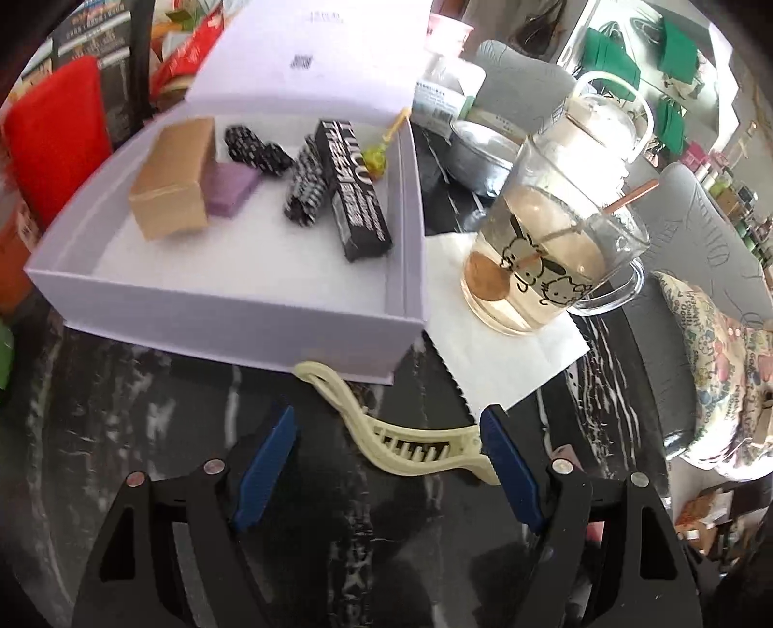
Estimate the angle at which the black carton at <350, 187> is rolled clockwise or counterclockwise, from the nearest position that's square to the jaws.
17° counterclockwise.
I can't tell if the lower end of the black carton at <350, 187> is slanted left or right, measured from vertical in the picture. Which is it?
Right.
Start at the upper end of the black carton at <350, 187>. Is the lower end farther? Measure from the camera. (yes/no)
No.
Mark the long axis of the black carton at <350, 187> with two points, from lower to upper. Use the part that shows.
<370, 258> and <330, 117>
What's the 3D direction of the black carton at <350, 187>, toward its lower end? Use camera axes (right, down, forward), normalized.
[0.26, 0.94, -0.20]
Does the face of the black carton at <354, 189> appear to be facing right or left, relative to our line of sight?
Right.
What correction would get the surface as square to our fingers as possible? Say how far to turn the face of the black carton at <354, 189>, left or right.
Turn it 27° left.
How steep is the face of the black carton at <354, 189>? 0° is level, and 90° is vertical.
16°.
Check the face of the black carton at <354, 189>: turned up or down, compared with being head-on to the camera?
Up.
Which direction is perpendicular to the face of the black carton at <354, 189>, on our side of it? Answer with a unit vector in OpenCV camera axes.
[0.41, -0.30, -0.86]
